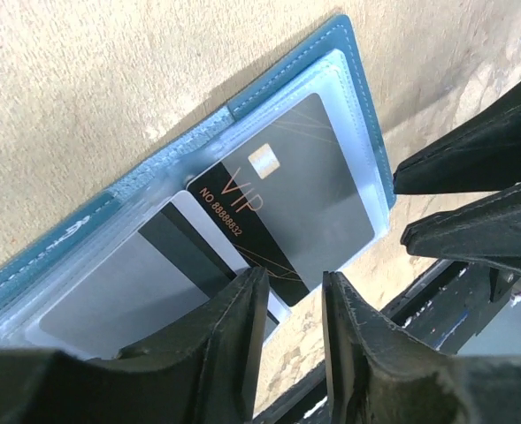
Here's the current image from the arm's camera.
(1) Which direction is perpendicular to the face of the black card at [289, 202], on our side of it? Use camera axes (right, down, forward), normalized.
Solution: (0.50, 0.42, -0.75)
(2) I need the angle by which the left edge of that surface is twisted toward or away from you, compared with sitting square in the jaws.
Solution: 37° toward me
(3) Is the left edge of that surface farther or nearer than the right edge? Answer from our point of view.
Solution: nearer
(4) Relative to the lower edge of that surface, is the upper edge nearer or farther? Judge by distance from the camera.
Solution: nearer
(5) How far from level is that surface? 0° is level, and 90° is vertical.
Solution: 3°
